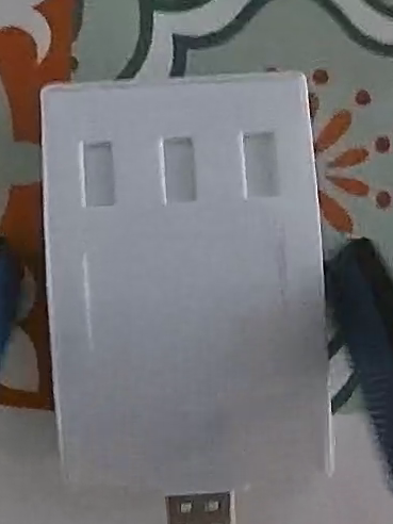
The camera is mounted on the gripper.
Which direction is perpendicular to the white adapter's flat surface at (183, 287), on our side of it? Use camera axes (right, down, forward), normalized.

x=0.05, y=0.02, z=-1.00

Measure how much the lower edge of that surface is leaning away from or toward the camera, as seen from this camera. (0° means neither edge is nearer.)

3 deg away from the camera.

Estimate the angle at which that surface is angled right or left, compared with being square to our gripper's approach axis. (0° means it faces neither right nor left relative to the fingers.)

0 deg.

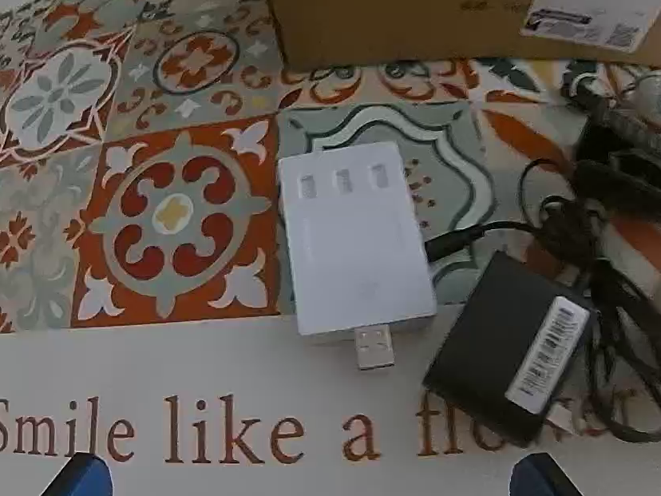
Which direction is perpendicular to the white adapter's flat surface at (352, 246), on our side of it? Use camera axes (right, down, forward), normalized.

x=-0.07, y=-0.44, z=-0.89

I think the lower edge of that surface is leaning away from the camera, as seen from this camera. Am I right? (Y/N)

N

